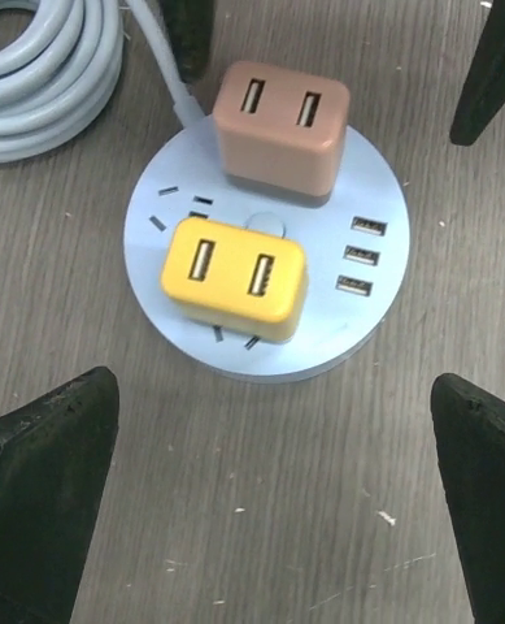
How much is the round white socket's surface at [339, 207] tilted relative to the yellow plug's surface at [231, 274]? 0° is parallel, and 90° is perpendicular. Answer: 3 deg.
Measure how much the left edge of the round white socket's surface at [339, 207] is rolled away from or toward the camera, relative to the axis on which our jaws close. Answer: 1 deg away from the camera.
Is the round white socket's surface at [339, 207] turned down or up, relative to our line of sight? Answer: Up.
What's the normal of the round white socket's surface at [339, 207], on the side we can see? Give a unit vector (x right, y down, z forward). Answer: (-0.07, -0.22, -0.97)
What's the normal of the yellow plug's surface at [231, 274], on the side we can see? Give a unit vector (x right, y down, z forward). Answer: (-0.09, -0.17, -0.98)
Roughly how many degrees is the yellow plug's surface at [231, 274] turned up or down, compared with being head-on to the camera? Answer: 14 deg up.
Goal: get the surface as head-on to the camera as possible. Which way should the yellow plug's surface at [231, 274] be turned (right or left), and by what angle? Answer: Turn it 7 deg right.
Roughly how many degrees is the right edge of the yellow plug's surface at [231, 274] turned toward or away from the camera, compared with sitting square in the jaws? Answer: 2 deg toward the camera.
